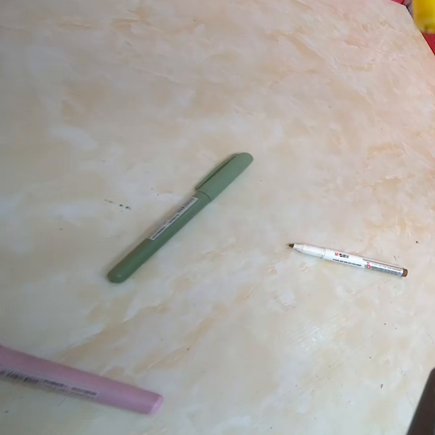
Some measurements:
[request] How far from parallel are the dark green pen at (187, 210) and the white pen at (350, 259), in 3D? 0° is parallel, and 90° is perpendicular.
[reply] 70 deg
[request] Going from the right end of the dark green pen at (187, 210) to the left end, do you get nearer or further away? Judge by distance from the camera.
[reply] nearer
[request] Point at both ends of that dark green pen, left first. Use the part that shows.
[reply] (112, 282) and (247, 152)
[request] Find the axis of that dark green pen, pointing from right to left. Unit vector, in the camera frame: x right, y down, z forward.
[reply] (-0.55, 0.69, -0.48)
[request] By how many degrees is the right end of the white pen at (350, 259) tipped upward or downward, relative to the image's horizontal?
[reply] 13 deg down
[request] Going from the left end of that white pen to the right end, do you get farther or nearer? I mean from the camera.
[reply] farther
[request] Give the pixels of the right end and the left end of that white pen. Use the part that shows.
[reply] (407, 273) and (288, 245)
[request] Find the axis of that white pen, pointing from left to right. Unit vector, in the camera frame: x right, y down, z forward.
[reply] (0.95, 0.30, 0.07)
